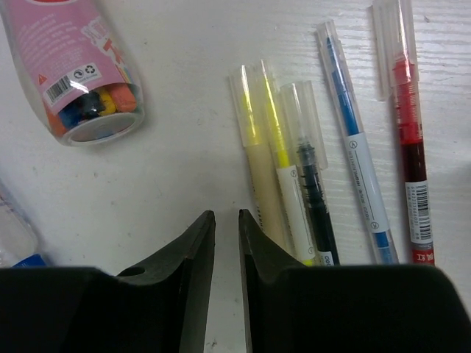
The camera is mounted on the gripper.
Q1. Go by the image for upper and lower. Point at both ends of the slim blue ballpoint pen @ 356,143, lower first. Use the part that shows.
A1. 386,264 and 324,22

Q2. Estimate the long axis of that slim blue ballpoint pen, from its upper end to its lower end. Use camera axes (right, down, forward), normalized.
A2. [0.27, 0.96, 0.05]

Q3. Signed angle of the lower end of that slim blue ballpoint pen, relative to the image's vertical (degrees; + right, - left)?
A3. 14

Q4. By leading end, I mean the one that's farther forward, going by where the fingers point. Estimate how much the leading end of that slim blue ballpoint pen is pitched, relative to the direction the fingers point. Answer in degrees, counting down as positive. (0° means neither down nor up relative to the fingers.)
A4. -44

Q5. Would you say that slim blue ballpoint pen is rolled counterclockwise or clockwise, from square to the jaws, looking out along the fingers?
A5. Counterclockwise

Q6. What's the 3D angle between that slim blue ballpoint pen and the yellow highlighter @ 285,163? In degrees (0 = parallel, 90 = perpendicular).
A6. 2°

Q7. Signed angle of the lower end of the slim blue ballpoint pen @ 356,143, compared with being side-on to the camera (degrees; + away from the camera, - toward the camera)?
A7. 4

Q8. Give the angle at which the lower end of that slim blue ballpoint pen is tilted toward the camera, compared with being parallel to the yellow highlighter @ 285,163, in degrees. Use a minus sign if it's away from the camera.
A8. -1

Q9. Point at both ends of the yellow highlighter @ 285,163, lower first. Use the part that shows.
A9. 309,266 and 260,60

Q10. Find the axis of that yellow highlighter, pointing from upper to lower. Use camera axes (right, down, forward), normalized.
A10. [0.24, 0.97, 0.05]

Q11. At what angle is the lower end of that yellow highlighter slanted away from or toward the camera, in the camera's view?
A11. Away from the camera by 3°

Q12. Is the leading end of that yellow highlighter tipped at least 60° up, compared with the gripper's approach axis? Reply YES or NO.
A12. NO

